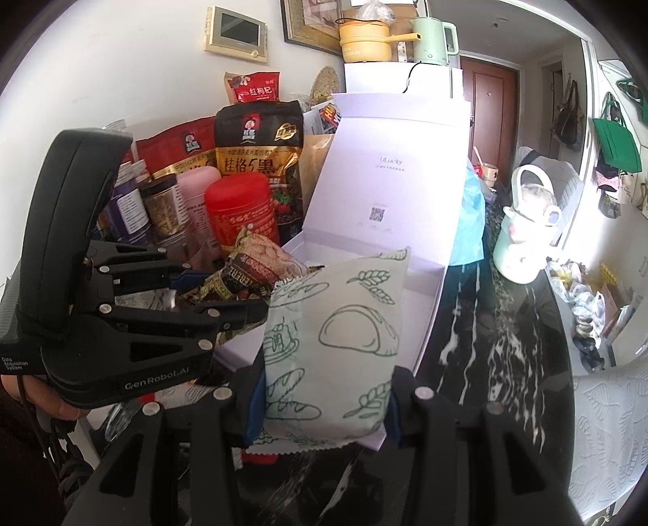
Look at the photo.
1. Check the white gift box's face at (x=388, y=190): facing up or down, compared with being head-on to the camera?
Up
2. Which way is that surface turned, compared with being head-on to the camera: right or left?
Left
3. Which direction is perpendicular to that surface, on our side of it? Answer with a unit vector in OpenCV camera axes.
x=-0.42, y=-0.15, z=-0.90
